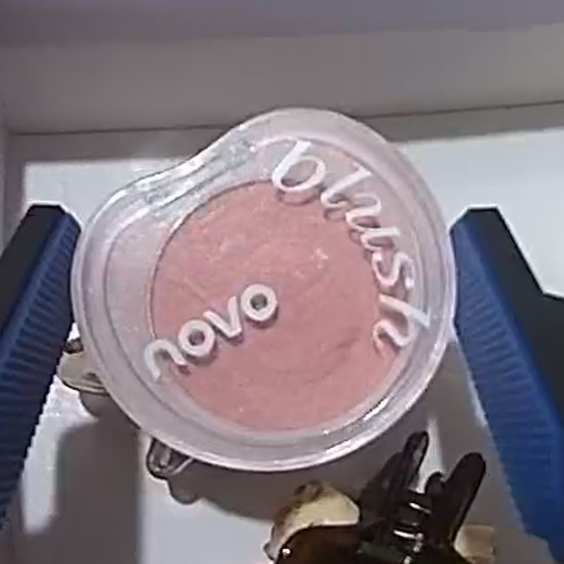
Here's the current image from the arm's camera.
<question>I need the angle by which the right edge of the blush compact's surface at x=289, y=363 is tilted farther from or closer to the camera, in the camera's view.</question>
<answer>Farther from the camera by 6°</answer>
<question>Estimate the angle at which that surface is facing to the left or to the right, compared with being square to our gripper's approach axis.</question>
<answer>To the right by 5°</answer>
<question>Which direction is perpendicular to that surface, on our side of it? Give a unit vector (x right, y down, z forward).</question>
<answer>(0.09, -0.17, -0.98)</answer>
